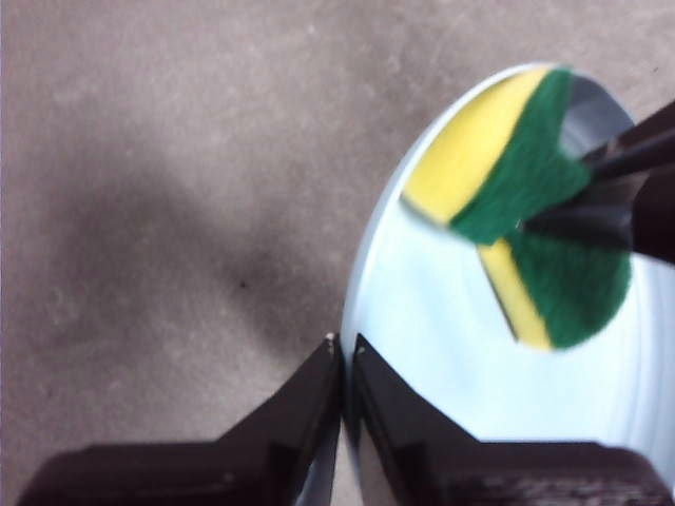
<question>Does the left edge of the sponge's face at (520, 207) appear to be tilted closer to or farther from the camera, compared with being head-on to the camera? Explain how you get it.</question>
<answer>Normal (right, down, forward): [0.29, 0.18, -0.94]
Result: closer</answer>
